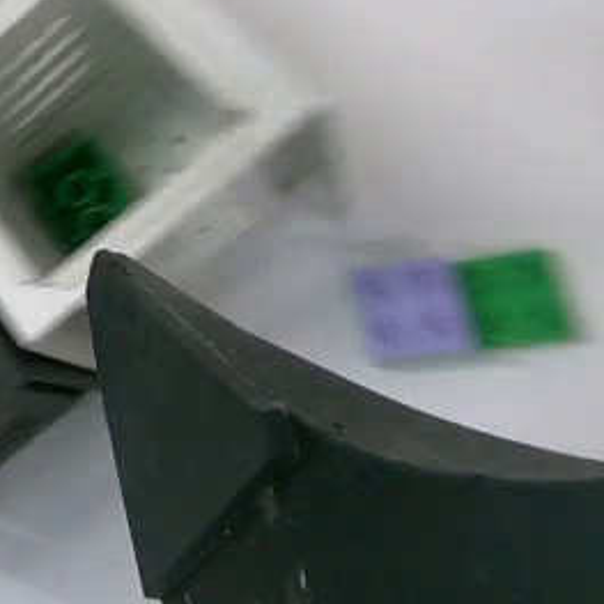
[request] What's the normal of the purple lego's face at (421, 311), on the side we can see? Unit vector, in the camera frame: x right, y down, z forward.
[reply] (-0.06, -0.13, -0.99)
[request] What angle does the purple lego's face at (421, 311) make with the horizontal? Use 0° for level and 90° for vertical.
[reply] 3°
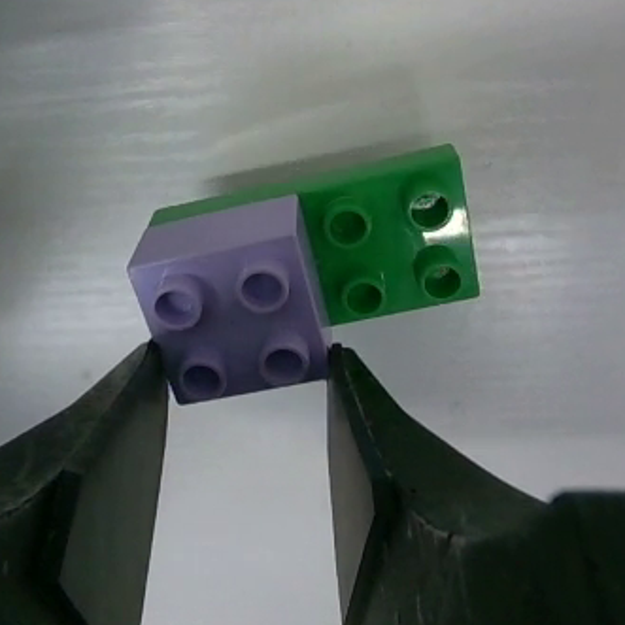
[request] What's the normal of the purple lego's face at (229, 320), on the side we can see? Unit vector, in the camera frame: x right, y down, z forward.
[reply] (0.00, 0.44, -0.90)
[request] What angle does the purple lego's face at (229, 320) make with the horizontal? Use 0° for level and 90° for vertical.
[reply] 2°
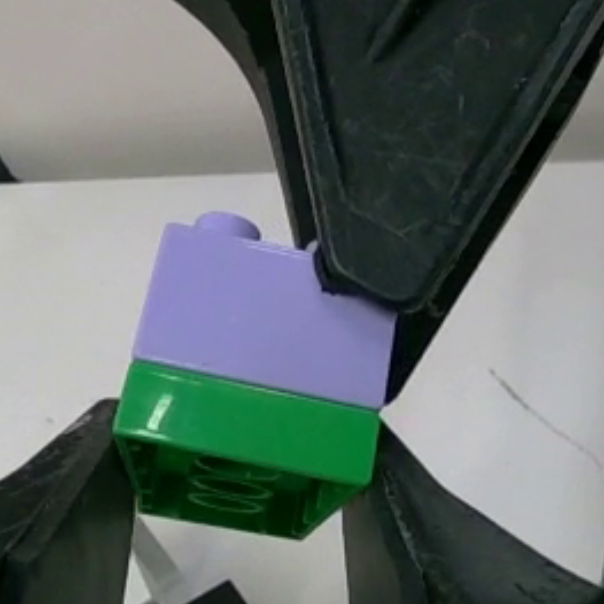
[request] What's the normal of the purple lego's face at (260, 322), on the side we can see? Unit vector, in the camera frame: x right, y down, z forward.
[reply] (0.14, -0.30, -0.94)
